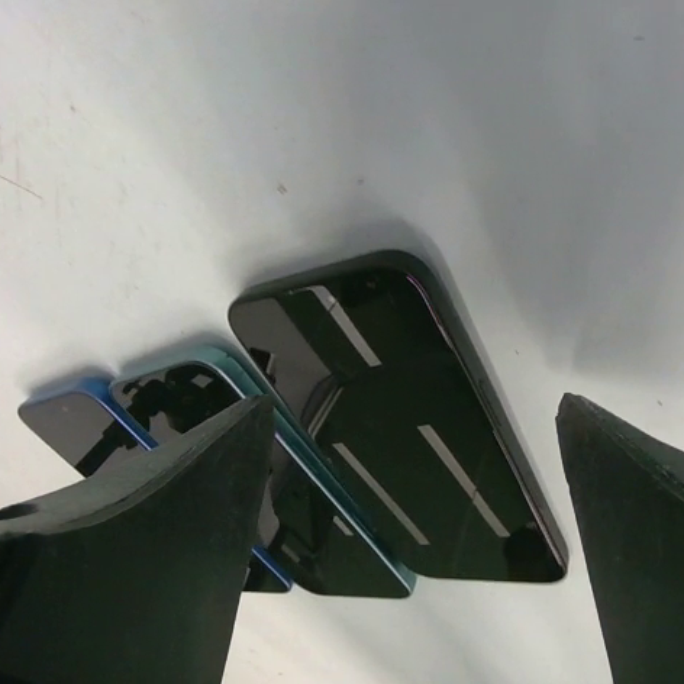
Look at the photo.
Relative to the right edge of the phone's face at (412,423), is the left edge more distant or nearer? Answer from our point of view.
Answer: more distant
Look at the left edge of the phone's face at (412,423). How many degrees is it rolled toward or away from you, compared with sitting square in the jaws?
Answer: away by 17°
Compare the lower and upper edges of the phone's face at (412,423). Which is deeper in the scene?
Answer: lower
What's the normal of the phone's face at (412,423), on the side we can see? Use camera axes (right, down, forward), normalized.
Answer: (-0.39, 0.60, -0.70)
